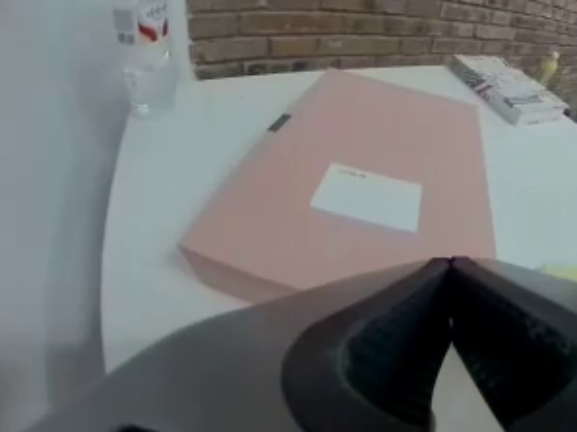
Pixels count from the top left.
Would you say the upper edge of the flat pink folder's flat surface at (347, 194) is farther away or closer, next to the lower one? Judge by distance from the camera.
farther away
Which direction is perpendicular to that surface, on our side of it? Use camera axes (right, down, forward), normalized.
[-0.07, -0.60, -0.79]
